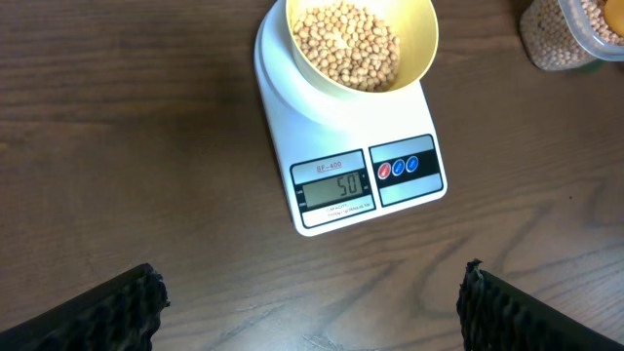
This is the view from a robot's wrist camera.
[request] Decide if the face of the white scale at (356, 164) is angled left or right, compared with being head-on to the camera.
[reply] right
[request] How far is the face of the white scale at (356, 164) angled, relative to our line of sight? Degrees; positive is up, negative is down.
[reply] 6
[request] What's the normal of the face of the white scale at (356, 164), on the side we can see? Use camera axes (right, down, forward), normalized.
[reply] x=0.25, y=-0.06, z=-0.97
